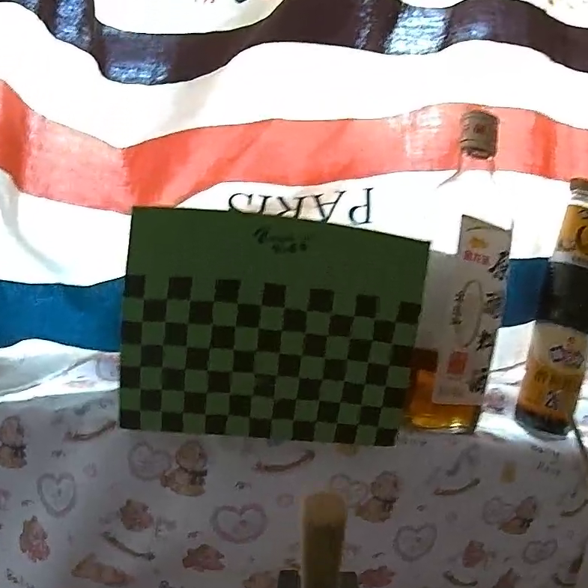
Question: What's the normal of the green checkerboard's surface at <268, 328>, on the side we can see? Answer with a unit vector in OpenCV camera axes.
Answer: [0.11, 0.06, -0.99]

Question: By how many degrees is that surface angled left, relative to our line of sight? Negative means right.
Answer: -4

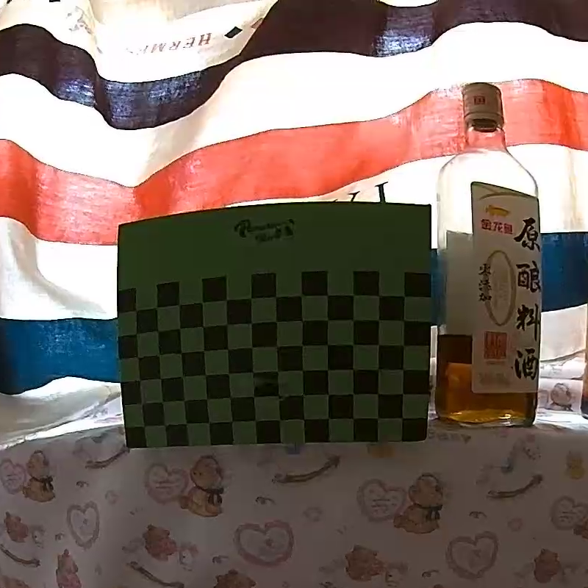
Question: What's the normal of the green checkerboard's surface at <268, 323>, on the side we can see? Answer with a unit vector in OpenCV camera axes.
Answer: [-0.08, -0.08, -0.99]

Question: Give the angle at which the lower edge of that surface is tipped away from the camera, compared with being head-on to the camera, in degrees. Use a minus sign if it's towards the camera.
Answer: -1

